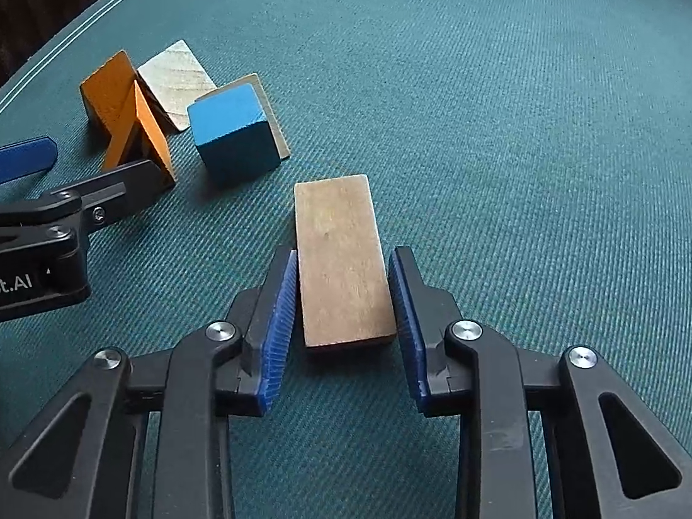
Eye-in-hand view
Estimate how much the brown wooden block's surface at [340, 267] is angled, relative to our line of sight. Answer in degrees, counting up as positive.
25
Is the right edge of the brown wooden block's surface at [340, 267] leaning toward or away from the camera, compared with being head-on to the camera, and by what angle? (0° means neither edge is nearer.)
Toward the camera by 5 deg
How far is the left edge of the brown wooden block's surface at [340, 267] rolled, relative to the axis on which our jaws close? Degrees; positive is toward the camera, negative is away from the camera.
-4
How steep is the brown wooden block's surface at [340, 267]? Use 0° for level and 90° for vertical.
2 deg
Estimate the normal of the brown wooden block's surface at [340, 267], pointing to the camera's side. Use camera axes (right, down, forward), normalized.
(-0.07, -0.44, -0.90)
